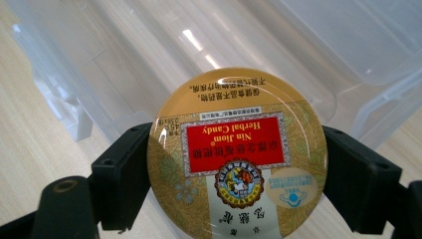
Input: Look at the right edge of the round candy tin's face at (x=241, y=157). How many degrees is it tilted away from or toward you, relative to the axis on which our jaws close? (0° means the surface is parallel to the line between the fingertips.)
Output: 2 degrees toward.
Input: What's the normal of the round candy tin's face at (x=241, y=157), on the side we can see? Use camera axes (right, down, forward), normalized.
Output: x=-0.04, y=-0.12, z=-0.99
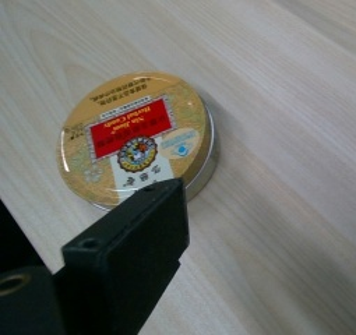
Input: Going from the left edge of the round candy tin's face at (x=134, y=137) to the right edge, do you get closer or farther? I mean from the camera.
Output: Closer.
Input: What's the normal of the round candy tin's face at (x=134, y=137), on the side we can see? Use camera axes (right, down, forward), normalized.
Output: x=-0.39, y=-0.36, z=-0.85
